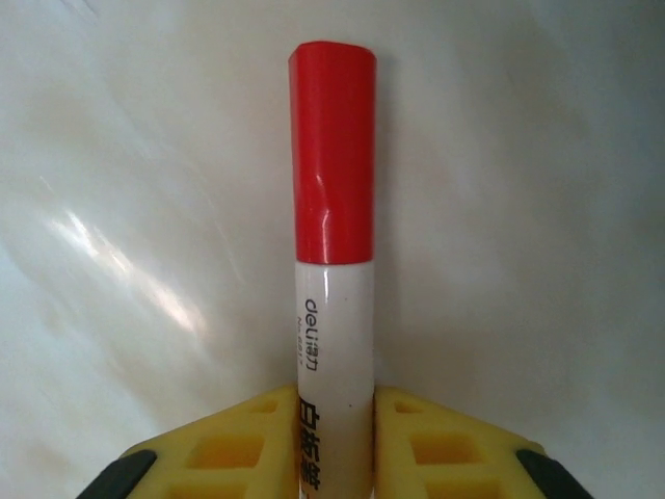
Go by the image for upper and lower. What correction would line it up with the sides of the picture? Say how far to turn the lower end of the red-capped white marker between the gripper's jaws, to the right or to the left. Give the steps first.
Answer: Ends: lower column 340, row 498; upper column 330, row 41
Result: turn it 1 degree to the left
